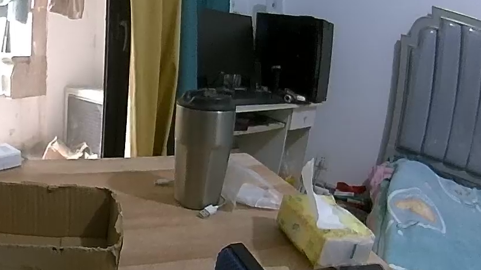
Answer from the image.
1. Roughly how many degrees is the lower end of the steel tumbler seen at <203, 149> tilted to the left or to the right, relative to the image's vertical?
left by 5 degrees
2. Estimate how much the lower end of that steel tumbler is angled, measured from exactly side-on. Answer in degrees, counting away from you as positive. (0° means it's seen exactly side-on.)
20
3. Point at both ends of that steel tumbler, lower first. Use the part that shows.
<196, 210> and <207, 87>
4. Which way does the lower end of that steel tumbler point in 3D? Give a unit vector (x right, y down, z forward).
[-0.11, 0.95, 0.28]
